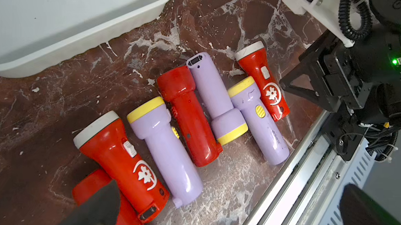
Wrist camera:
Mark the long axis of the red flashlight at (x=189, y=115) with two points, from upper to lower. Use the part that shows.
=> (x=169, y=70) and (x=210, y=162)
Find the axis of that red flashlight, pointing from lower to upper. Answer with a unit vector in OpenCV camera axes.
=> [-0.44, -0.89, -0.07]
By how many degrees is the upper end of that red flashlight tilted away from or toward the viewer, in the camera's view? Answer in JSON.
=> {"direction": "toward", "degrees": 4}
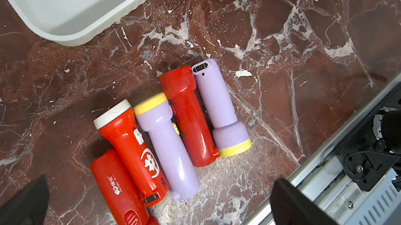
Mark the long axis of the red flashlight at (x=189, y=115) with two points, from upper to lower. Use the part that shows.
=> (x=175, y=69) and (x=204, y=166)
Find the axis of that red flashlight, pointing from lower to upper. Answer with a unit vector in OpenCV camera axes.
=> [-0.29, -0.94, -0.17]
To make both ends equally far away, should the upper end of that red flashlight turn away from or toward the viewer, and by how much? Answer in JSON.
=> {"turn": "away", "degrees": 10}
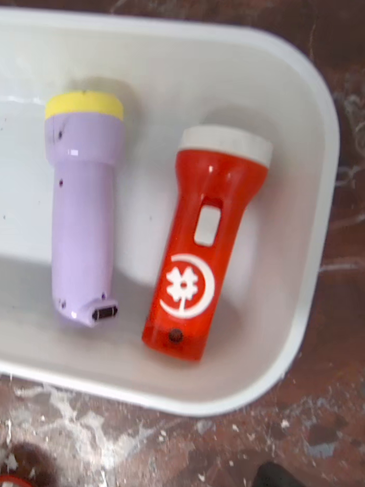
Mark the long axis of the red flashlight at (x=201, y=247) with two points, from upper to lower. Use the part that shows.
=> (x=233, y=127) and (x=172, y=356)
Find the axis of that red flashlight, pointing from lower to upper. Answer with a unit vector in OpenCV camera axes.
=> [0.25, -0.97, -0.08]
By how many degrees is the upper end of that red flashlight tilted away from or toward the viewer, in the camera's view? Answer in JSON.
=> {"direction": "toward", "degrees": 5}
